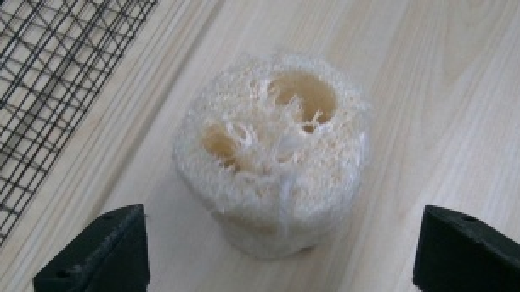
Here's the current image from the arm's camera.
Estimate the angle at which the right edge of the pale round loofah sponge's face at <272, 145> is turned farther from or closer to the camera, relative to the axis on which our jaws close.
closer by 9°

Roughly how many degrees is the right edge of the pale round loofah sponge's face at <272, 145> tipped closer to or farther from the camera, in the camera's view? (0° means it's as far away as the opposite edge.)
closer by 7°

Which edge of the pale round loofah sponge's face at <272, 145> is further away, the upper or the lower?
upper

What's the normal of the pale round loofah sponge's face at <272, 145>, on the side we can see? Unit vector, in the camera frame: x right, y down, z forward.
(-0.13, -0.59, -0.80)

